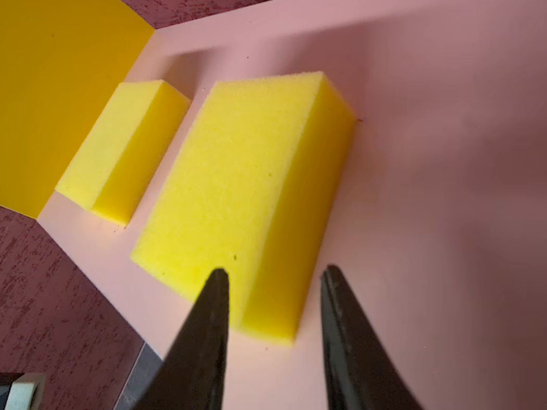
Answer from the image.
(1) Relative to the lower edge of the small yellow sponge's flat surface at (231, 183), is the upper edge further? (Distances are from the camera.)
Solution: Yep.
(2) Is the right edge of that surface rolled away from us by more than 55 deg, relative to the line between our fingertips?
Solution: Nope.
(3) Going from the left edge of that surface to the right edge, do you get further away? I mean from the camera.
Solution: Nope.
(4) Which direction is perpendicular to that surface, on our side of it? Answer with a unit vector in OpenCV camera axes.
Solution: x=-0.60, y=-0.33, z=-0.73
